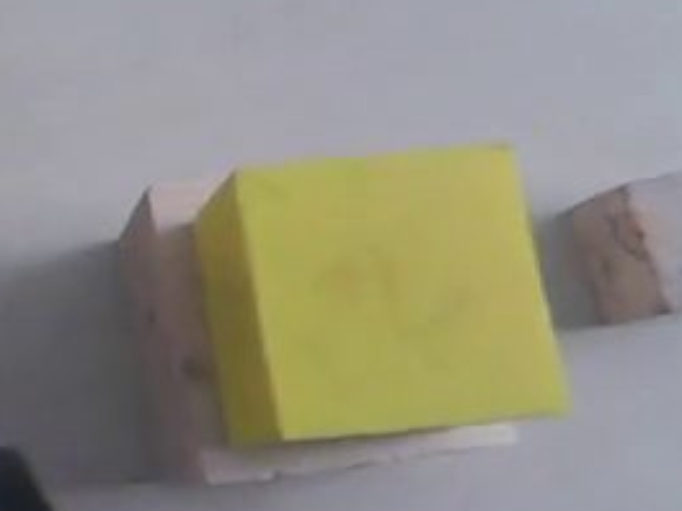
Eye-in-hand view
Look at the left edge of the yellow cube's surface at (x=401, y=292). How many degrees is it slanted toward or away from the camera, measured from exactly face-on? toward by 17°
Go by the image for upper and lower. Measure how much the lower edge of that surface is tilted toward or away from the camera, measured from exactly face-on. toward by 11°
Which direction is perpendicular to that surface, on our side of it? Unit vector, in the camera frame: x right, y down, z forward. x=0.25, y=-0.20, z=-0.95
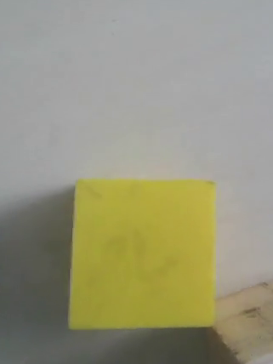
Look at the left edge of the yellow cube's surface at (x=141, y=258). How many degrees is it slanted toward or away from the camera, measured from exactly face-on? toward by 4°
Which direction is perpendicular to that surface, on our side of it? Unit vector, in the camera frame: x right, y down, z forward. x=0.06, y=-0.02, z=-1.00
